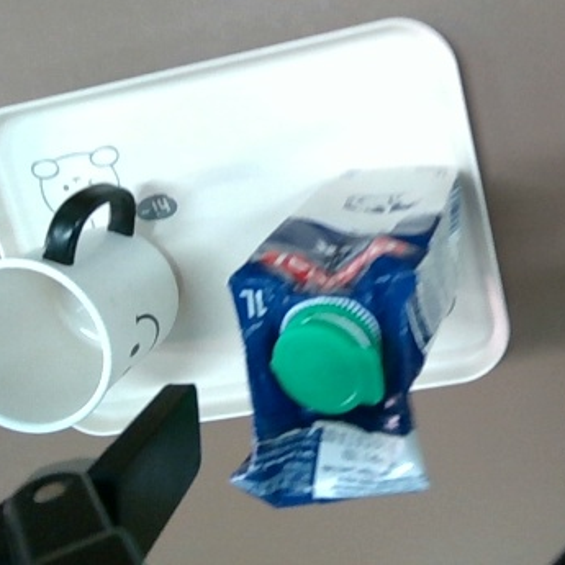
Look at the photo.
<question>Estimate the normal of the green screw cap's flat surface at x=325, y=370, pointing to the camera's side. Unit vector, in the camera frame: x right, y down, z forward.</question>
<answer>[-0.35, 0.37, -0.86]</answer>
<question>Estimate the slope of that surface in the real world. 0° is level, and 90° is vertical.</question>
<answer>4°</answer>
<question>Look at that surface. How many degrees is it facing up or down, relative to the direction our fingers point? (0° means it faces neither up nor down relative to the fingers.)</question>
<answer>6° down</answer>
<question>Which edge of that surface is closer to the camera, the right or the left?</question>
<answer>right</answer>
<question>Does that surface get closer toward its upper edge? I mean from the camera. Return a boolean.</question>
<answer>true</answer>
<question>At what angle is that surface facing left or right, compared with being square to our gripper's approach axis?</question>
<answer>8° left</answer>
